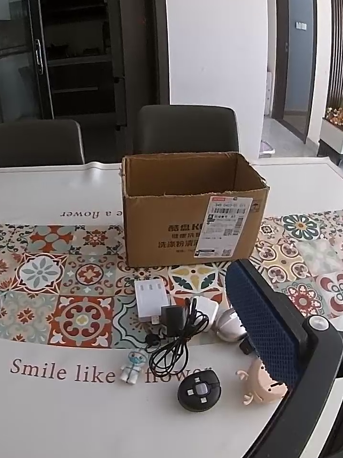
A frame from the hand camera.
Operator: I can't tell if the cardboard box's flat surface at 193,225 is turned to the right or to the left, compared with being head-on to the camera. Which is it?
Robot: Right
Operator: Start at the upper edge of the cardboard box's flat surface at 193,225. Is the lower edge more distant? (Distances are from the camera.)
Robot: Yes
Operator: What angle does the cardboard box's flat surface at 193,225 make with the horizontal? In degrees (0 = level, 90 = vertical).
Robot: 90 degrees
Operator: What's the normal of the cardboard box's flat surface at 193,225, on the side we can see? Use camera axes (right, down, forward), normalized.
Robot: (0.15, 0.62, -0.77)
